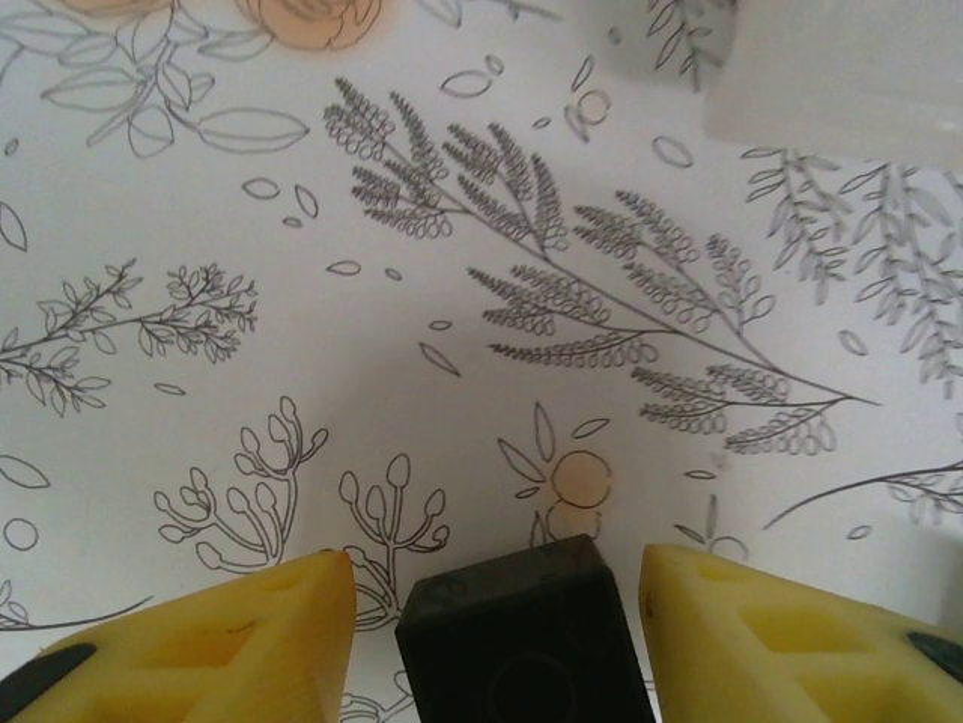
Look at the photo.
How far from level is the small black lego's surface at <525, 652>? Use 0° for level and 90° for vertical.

1 degree.

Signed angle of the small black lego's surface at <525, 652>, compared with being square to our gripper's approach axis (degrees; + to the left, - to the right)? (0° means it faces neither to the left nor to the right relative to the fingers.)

1

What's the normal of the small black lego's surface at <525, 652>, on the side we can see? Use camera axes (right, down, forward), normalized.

[-0.03, -0.01, -1.00]

